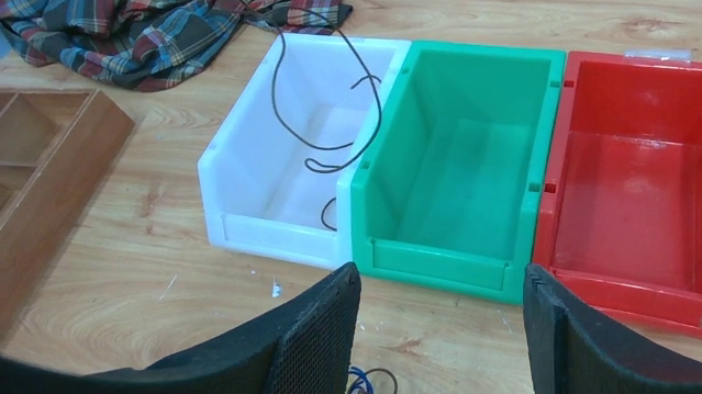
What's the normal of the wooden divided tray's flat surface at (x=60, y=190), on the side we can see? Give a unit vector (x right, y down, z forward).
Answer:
x=0.92, y=0.03, z=-0.39
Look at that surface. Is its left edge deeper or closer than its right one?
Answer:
closer
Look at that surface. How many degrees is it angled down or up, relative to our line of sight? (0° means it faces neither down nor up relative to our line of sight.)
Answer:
2 degrees down
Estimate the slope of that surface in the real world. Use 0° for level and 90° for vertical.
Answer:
90 degrees
